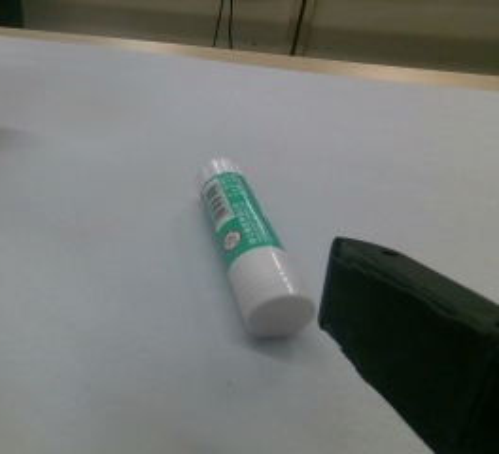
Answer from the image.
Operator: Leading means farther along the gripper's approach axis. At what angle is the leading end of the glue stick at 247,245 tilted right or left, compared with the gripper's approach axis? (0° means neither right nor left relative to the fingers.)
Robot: Left by 2 deg
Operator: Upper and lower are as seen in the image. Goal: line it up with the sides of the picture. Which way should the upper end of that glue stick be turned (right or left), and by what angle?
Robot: Turn it right by 23 deg
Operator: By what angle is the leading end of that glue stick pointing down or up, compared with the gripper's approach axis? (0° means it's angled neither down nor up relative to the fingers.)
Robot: Up by 24 deg
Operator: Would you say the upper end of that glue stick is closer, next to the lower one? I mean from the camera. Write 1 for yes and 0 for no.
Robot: 0
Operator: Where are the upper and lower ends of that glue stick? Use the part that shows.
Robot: 210,161 and 285,335
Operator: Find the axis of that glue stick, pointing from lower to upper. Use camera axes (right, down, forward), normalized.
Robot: [-0.29, -0.66, 0.69]
